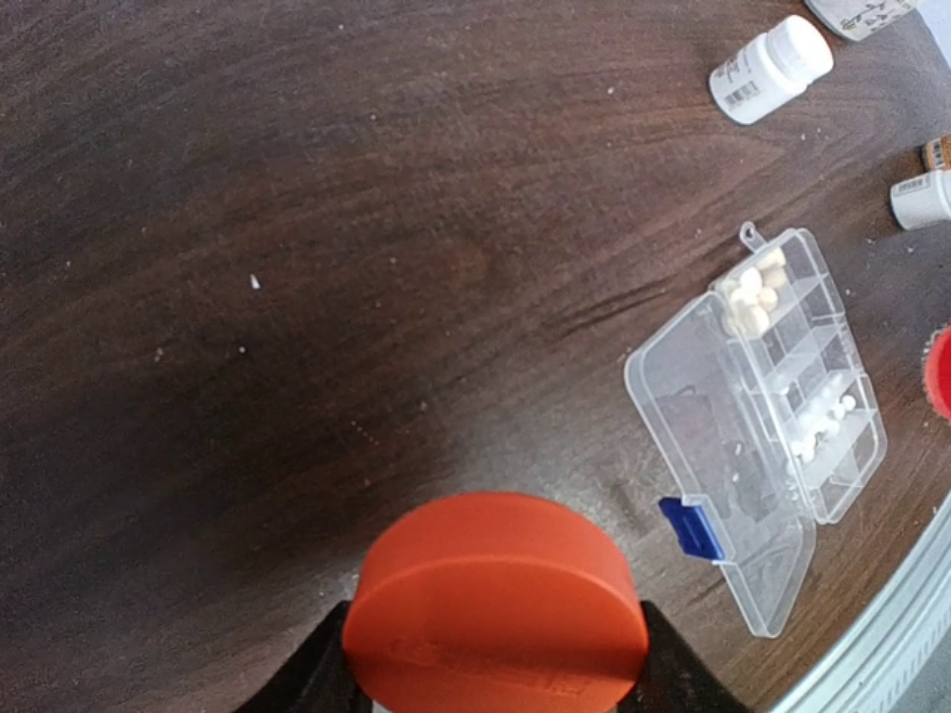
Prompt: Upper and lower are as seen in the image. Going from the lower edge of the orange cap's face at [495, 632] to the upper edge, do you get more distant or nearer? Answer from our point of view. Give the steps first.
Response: Normal (right, down, forward): (-0.03, 0.25, -0.97)
Result: nearer

